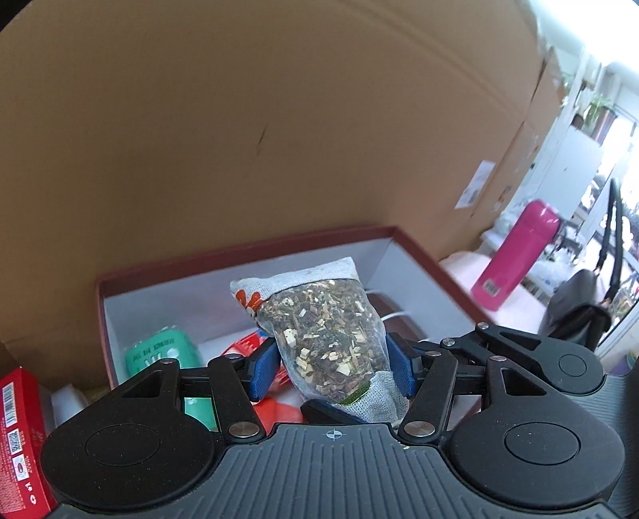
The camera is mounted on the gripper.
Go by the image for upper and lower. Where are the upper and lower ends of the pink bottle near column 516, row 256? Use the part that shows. column 549, row 205 and column 480, row 304
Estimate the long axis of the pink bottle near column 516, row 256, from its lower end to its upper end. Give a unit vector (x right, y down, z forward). [0.26, -0.76, -0.59]
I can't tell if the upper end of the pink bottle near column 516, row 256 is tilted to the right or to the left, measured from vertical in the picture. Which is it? right
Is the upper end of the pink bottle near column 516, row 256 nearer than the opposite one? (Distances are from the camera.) yes
